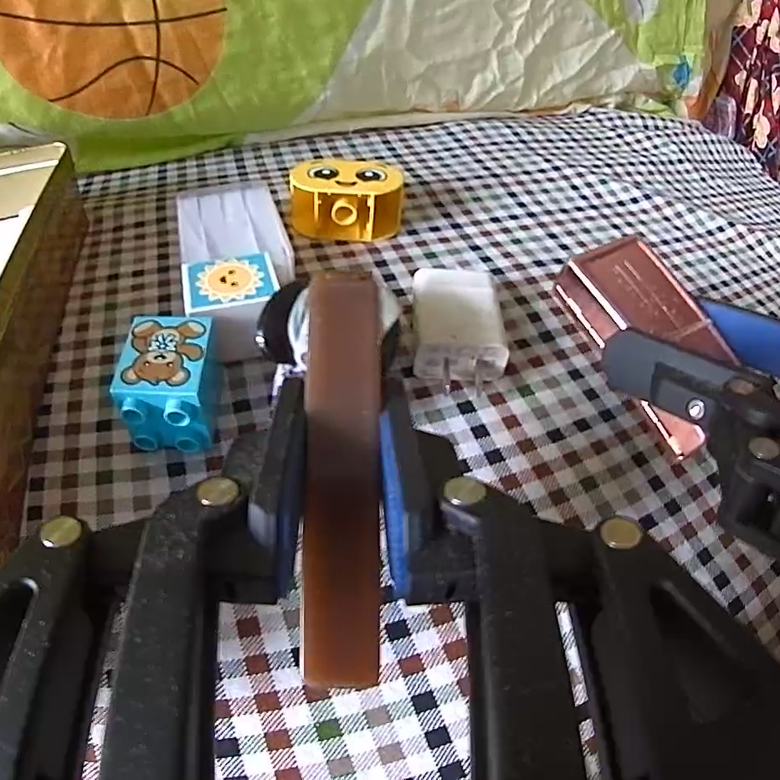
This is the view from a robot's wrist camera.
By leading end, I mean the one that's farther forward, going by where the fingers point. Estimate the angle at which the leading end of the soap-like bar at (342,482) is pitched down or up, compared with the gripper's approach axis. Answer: 50 degrees up
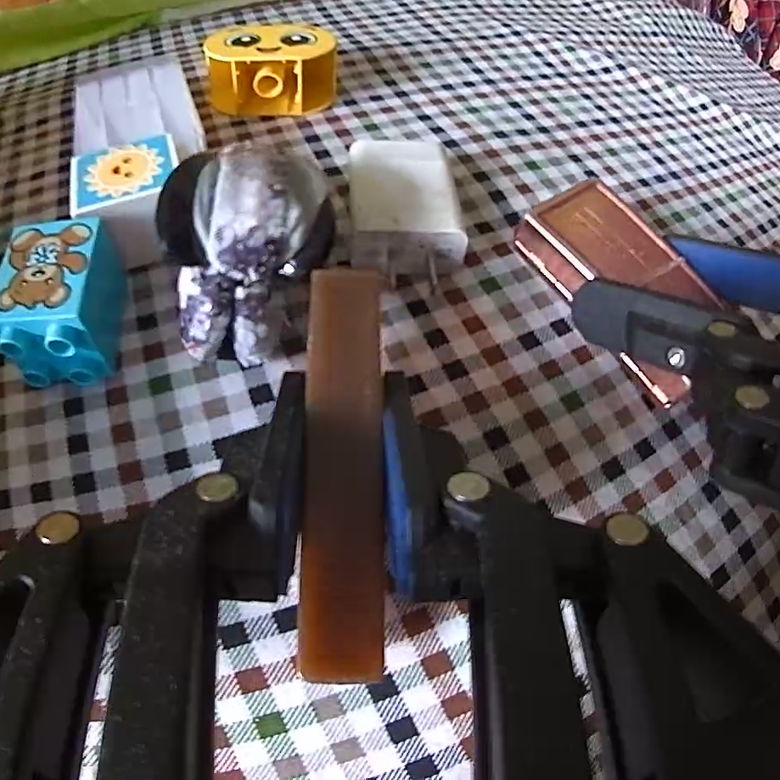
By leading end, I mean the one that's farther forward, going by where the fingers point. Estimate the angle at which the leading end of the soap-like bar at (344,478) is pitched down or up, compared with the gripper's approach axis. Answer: 44 degrees up
